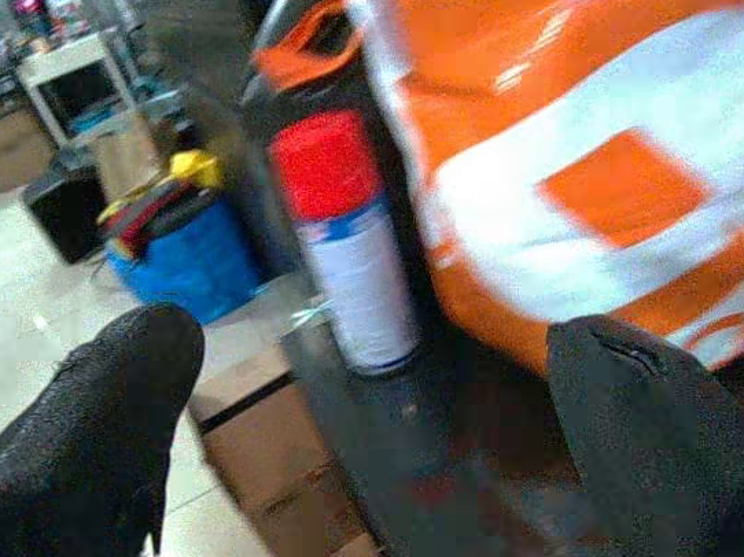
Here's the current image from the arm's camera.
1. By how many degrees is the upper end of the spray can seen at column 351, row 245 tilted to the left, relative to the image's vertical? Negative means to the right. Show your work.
Ends: upper column 311, row 116; lower column 390, row 370
Result: 17
